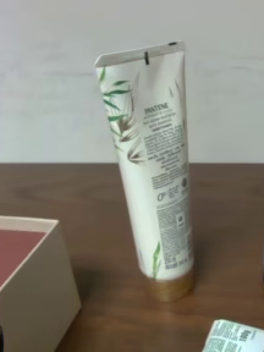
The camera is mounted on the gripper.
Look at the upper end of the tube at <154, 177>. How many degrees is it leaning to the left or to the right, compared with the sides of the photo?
6 degrees left
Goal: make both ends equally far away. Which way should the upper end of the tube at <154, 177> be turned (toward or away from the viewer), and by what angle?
turn it 23 degrees away from the viewer
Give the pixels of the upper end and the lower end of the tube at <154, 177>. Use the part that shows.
<139, 45> and <168, 300>
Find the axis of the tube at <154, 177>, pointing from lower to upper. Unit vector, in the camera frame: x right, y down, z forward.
x=-0.12, y=-0.93, z=-0.34
